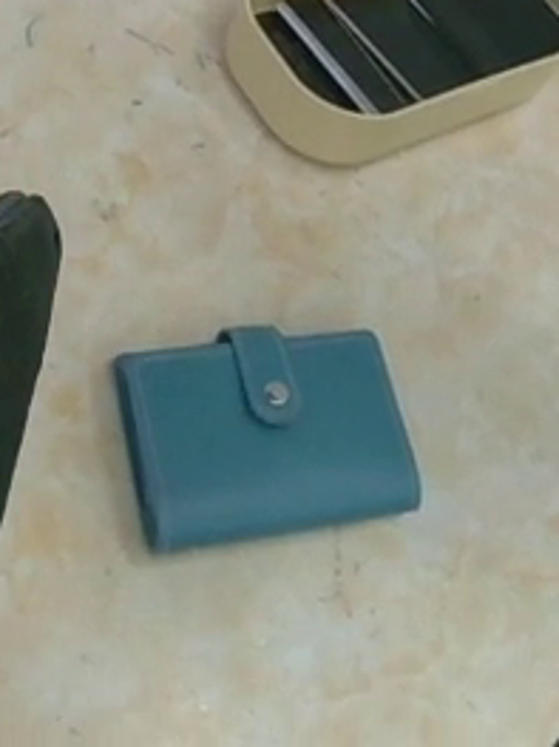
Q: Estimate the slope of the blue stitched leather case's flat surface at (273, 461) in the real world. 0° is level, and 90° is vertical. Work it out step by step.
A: Normal (right, down, forward): [0.32, -0.43, -0.84]
Up: [0.32, -0.45, -0.83]
Result: 1°
